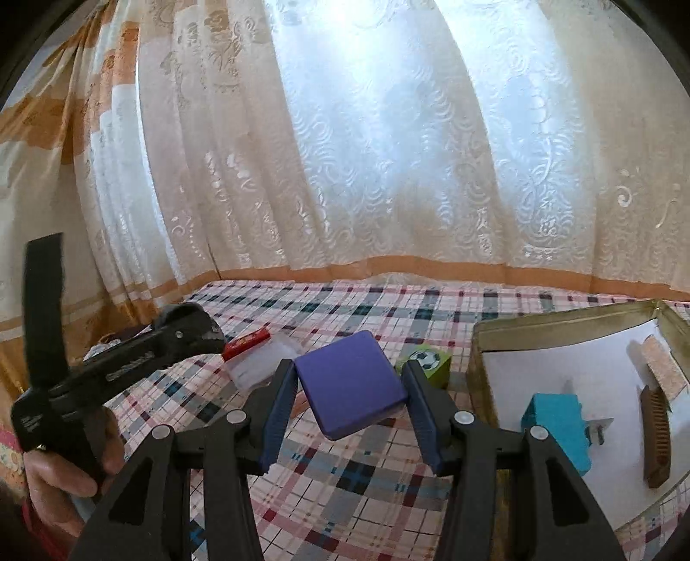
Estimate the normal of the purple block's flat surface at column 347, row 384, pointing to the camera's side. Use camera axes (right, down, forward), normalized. (-0.07, -0.72, -0.69)
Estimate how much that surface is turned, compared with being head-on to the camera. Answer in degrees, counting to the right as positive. -4
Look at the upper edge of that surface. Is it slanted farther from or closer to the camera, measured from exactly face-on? farther from the camera
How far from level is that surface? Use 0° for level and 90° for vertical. 21 deg
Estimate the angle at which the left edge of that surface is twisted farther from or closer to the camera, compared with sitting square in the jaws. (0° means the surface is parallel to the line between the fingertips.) farther from the camera by 4 deg
